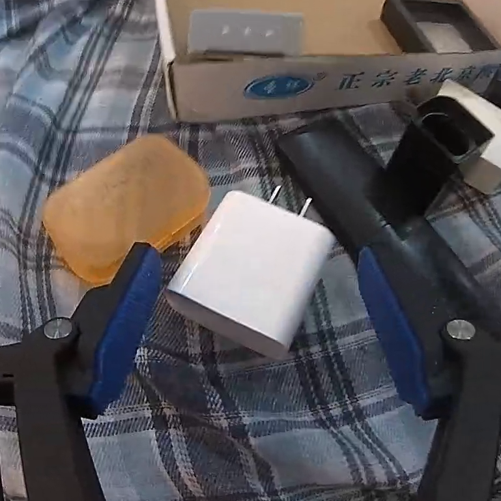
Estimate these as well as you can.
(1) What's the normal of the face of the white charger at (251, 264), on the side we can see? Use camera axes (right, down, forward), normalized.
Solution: x=0.07, y=-0.44, z=-0.89
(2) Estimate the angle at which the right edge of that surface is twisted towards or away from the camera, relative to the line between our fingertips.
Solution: 4° away
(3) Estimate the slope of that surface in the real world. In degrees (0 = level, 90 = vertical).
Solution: 2°
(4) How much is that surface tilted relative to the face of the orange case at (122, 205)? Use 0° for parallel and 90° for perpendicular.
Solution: 6°
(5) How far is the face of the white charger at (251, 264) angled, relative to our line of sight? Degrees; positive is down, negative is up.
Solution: -24
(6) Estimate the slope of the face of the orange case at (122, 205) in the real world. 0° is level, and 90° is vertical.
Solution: 5°
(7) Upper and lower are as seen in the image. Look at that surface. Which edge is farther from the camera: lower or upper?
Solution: upper
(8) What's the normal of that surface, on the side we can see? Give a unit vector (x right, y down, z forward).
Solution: x=0.13, y=-0.37, z=-0.92
